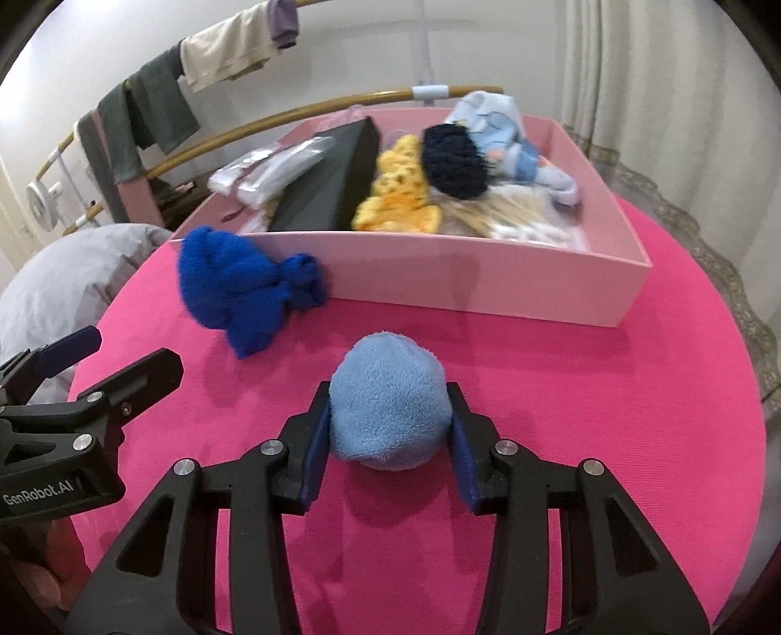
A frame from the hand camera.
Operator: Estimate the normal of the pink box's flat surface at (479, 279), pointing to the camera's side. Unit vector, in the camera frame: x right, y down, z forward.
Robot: x=-0.22, y=0.79, z=-0.58
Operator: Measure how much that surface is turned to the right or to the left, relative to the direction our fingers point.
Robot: To the left by 17°
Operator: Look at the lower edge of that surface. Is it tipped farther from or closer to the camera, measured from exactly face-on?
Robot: Farther from the camera
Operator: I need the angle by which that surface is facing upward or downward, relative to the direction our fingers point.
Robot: Downward by 39°
